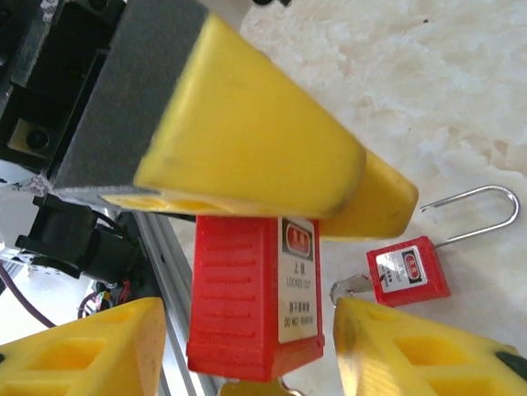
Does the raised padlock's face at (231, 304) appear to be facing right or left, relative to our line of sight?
left
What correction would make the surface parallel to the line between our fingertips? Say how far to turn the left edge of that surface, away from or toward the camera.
turn it 28° toward the camera
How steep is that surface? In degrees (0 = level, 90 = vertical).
18°
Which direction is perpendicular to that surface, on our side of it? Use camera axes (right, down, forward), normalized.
[-0.42, -0.22, -0.88]
